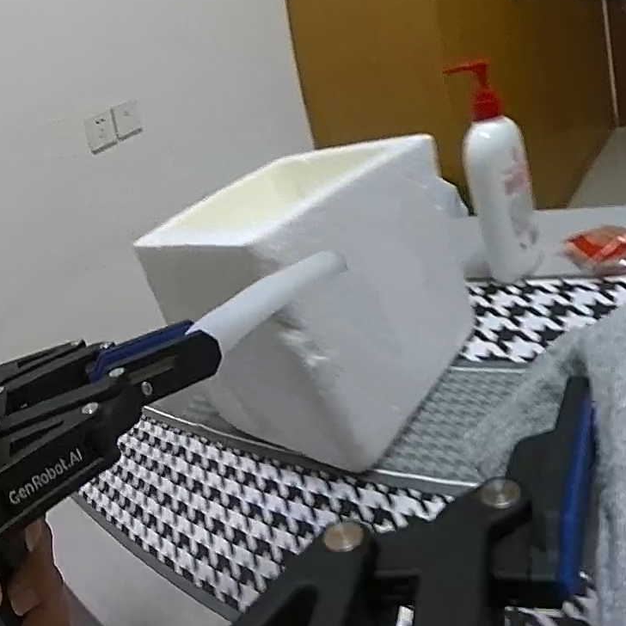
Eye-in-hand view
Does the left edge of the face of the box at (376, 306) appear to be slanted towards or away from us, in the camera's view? towards
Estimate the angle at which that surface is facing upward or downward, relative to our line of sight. 4° down
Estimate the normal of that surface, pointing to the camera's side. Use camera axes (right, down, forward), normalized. x=0.66, y=0.06, z=-0.75
